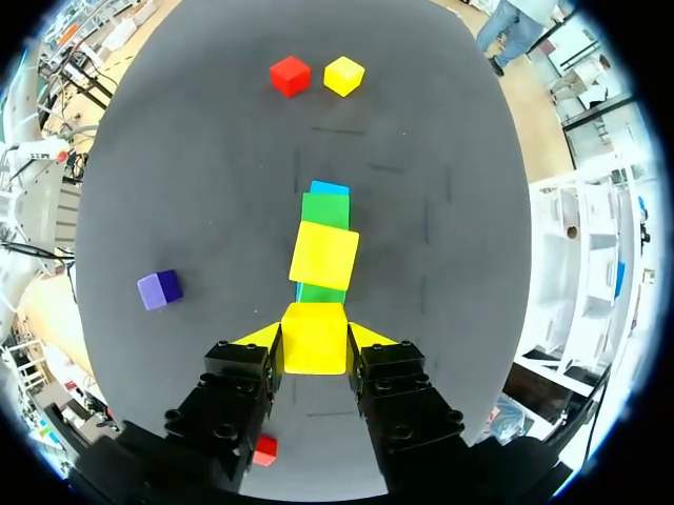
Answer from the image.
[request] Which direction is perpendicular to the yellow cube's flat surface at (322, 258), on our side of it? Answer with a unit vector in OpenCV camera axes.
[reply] (0.13, 0.04, -0.99)
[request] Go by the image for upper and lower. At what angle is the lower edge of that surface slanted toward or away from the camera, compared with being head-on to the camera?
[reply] Away from the camera by 4°.
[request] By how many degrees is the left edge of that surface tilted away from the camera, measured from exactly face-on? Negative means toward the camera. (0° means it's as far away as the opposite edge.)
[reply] -4
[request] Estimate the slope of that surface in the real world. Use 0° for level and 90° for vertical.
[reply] 1°.
